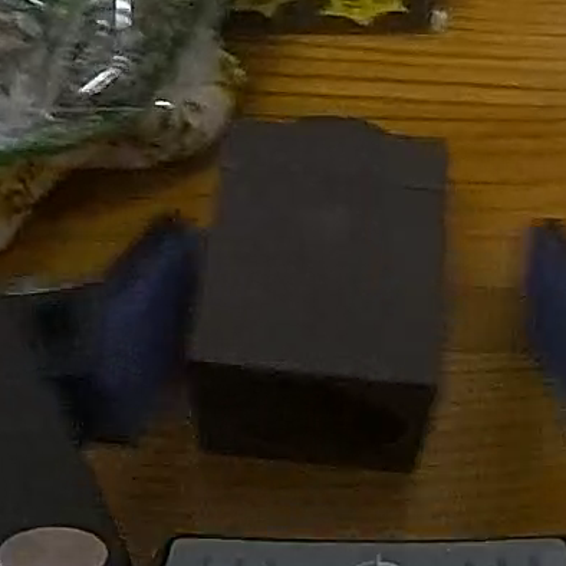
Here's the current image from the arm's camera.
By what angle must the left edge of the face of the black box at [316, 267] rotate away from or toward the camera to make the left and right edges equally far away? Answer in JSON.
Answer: {"turn": "away", "degrees": 2}
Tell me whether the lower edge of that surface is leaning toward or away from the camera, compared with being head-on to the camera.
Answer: toward
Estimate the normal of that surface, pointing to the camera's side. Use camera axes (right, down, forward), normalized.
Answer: (0.01, -0.49, -0.87)
